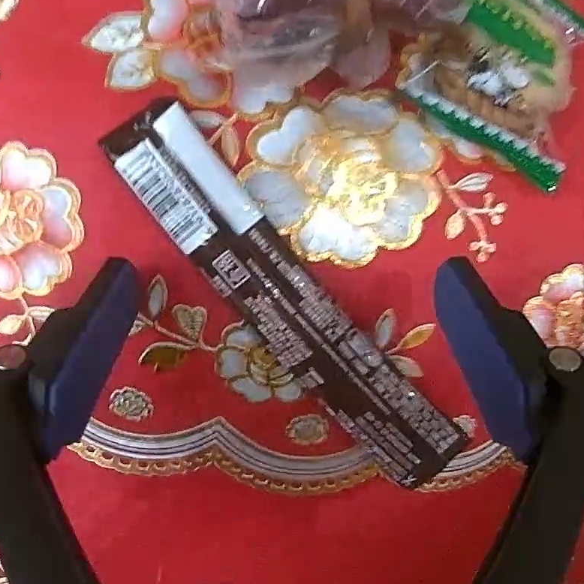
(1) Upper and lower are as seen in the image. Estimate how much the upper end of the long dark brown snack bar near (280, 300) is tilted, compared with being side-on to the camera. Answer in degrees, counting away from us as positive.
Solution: -10
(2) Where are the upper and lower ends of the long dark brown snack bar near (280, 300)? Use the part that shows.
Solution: (133, 114) and (441, 470)
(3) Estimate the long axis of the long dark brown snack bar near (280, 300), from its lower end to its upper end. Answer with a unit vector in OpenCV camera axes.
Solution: (-0.64, -0.76, -0.14)
